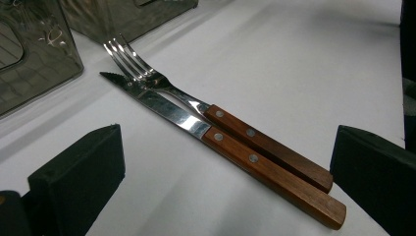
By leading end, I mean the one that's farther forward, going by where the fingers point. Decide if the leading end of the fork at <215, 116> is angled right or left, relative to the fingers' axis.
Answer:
left
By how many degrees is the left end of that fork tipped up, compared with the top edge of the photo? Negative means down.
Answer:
30
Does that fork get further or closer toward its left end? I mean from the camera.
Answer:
further
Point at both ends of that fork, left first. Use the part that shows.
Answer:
<101, 49> and <333, 184>
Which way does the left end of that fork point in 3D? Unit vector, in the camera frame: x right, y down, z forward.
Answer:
(-0.81, -0.48, 0.33)
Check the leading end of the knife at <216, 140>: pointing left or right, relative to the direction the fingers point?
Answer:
left
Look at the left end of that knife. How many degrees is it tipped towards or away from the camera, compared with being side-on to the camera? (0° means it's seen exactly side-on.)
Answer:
away by 19 degrees
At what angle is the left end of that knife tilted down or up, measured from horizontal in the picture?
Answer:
up by 32 degrees
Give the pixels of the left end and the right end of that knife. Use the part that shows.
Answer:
<103, 69> and <344, 220>
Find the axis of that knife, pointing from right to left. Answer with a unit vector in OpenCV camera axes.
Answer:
(-0.82, -0.49, 0.31)
